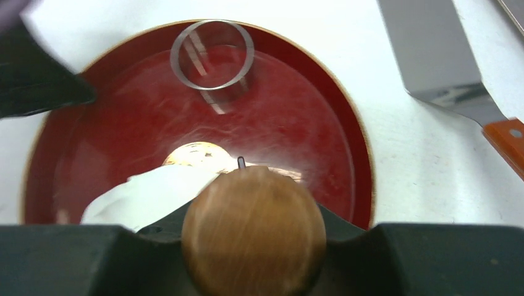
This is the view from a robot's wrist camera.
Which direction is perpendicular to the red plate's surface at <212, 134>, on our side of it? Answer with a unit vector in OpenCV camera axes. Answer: [-0.10, -0.23, -0.97]
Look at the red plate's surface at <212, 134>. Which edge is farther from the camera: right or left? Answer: the left edge
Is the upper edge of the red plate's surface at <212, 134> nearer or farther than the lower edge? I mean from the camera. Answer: farther
